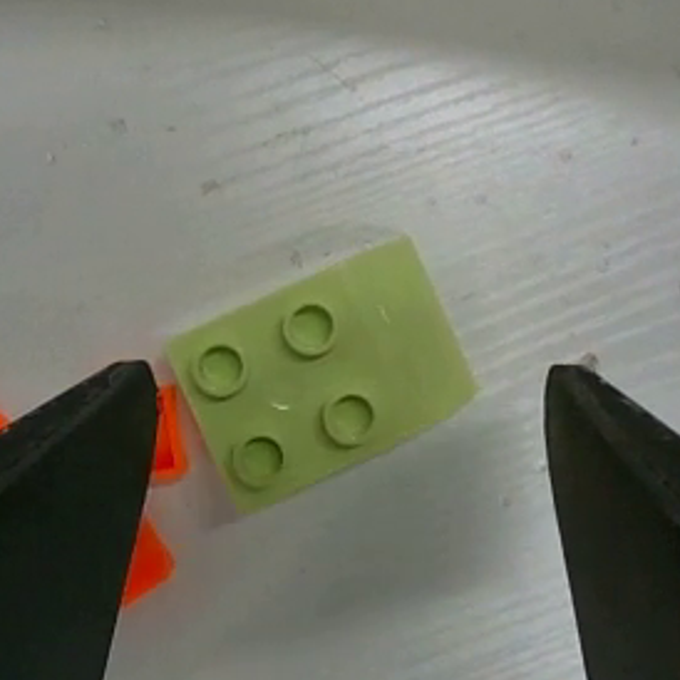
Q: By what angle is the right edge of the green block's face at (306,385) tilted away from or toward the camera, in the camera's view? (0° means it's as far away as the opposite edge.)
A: 3° toward.
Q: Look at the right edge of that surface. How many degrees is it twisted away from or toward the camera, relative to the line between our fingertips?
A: 3° away.
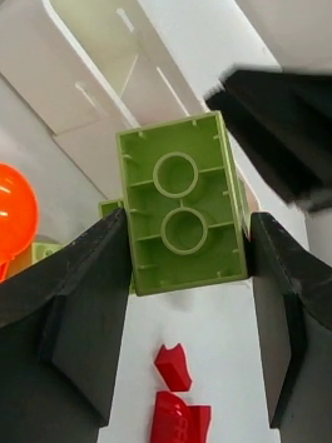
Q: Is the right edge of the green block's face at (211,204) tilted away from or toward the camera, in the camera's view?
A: Toward.
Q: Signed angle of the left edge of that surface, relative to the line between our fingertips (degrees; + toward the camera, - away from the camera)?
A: -7
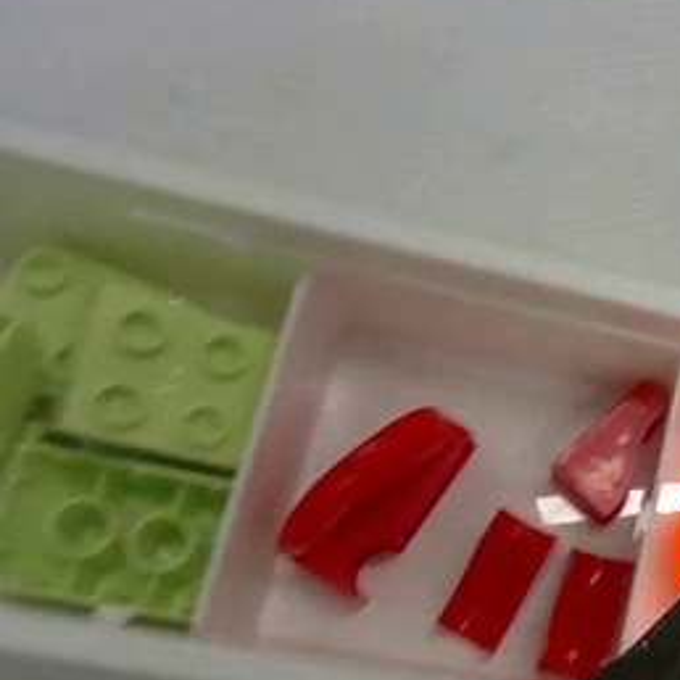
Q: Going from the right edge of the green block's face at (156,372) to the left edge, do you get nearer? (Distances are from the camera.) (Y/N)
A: Y
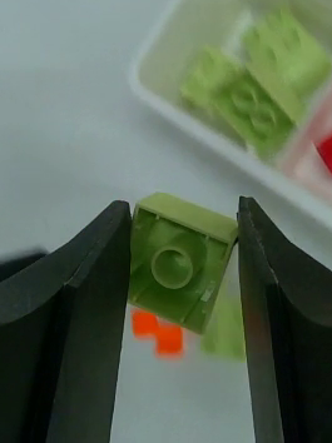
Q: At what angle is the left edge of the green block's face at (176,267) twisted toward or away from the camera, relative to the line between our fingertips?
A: 13° away.
